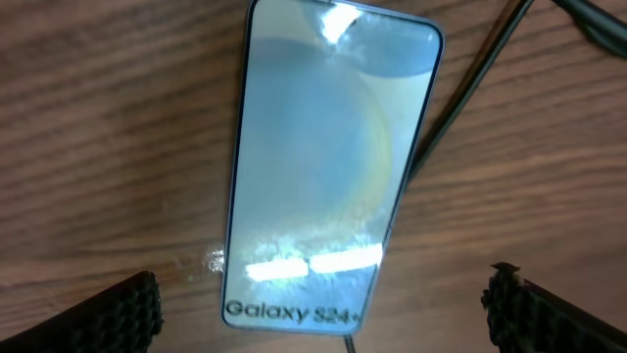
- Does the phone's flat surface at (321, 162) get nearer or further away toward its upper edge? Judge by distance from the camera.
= nearer
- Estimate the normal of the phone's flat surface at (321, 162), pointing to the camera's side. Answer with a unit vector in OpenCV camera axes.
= x=0.07, y=0.38, z=-0.92
